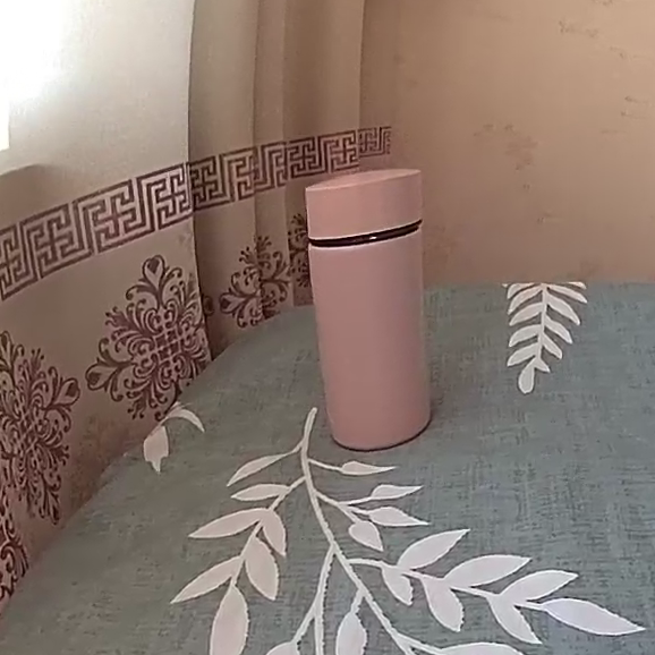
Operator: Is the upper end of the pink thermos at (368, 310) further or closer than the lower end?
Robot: closer
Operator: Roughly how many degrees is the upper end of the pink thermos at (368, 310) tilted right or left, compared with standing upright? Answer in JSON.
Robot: {"direction": "right", "degrees": 2}
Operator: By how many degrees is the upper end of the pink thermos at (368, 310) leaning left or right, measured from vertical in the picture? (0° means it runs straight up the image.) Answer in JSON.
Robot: {"direction": "left", "degrees": 1}
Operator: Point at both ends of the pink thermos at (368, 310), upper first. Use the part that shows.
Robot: (370, 169) and (376, 451)
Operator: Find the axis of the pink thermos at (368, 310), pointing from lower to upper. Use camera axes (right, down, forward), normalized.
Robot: x=-0.10, y=-0.95, z=-0.31
